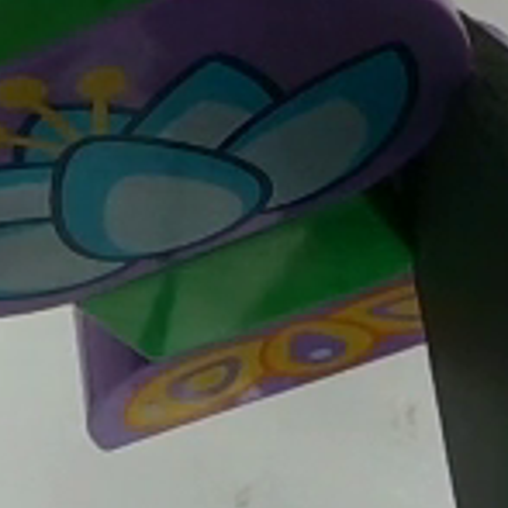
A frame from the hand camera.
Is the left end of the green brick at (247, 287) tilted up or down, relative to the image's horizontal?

Down.

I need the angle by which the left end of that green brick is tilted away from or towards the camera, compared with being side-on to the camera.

16 degrees away.

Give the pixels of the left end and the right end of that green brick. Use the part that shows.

(92, 344) and (400, 229)

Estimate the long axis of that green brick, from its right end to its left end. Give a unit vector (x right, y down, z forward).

(-0.90, 0.34, 0.27)

